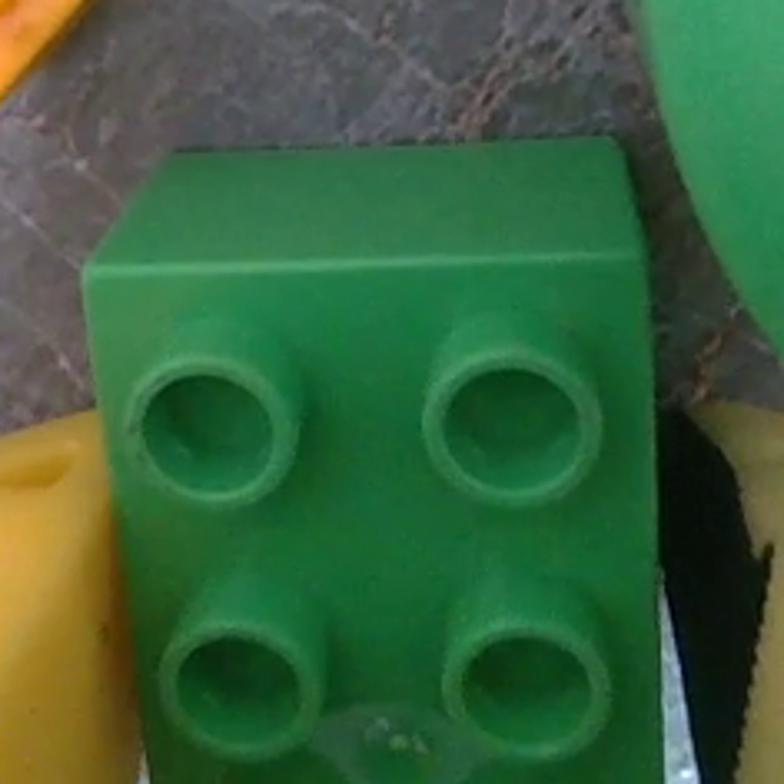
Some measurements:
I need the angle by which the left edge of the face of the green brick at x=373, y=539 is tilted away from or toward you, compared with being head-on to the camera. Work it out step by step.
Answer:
Normal (right, down, forward): (-0.06, 0.46, -0.88)
Result: 5° away
